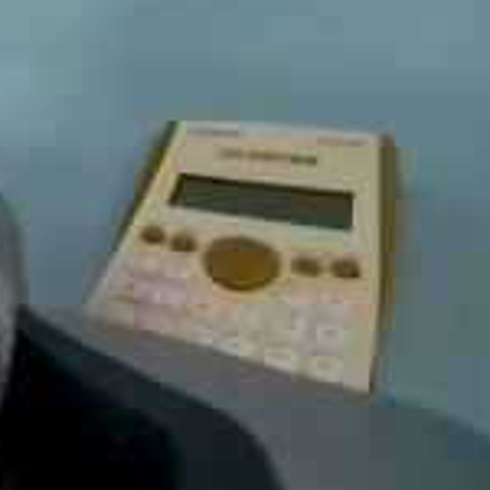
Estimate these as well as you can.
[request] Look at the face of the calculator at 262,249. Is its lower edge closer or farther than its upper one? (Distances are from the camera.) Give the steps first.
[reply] Normal (right, down, forward): x=-0.04, y=-0.60, z=-0.80
Result: Closer.
